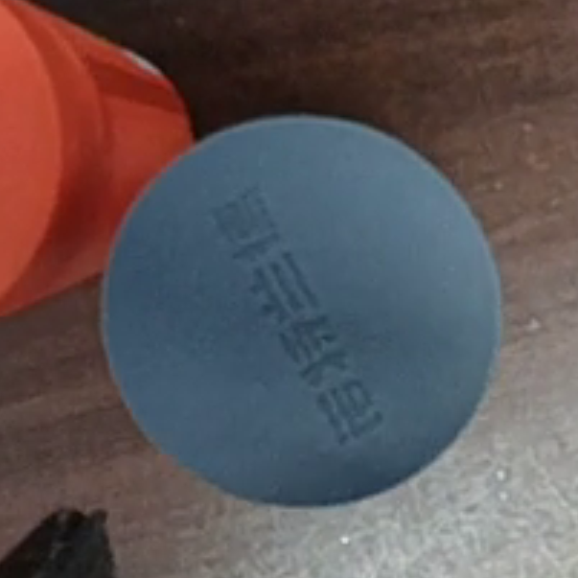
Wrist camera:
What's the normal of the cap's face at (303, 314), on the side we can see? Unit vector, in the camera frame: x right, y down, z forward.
x=-0.09, y=0.13, z=-0.99
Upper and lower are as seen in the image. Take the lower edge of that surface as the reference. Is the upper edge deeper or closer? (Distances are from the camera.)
Closer
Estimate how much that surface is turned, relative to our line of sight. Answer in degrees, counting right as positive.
-4
